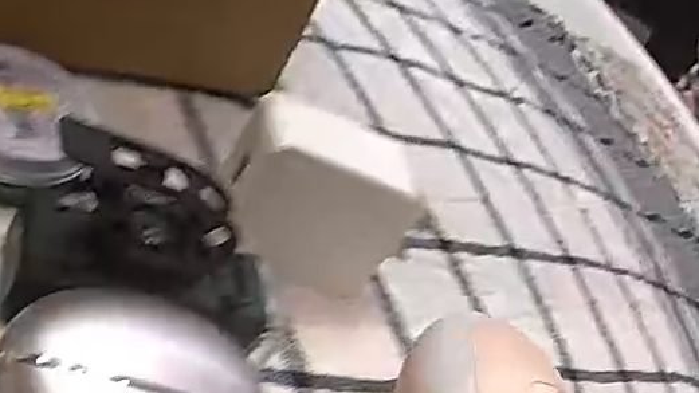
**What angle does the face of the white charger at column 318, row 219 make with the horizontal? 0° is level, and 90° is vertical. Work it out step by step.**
Normal (right, down, forward): x=0.22, y=0.68, z=-0.70
Up: x=0.54, y=-0.69, z=-0.48
Result: 90 deg

